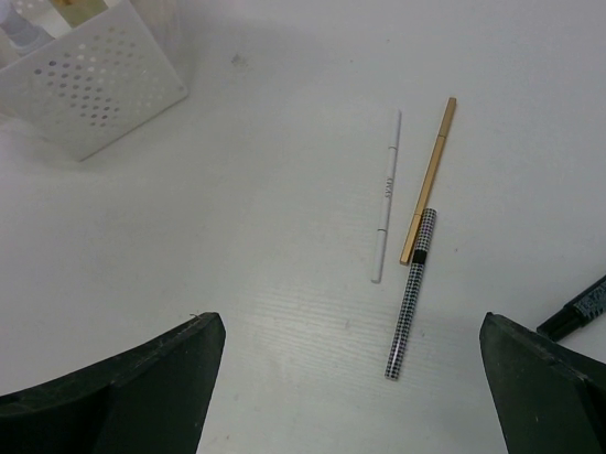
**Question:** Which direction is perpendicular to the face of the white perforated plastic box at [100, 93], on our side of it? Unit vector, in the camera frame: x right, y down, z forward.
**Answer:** x=0.52, y=0.74, z=-0.43

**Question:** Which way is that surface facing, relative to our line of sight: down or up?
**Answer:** Down.

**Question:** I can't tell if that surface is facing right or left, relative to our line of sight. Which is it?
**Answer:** Right.

